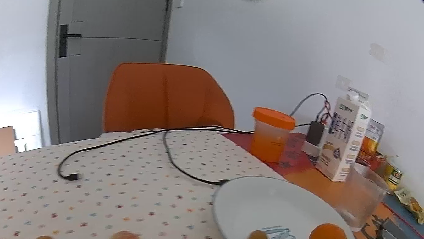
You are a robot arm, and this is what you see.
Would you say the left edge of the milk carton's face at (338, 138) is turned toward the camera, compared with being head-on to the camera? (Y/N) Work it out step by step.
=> Normal (right, down, forward): x=-0.90, y=-0.05, z=-0.44
Result: N
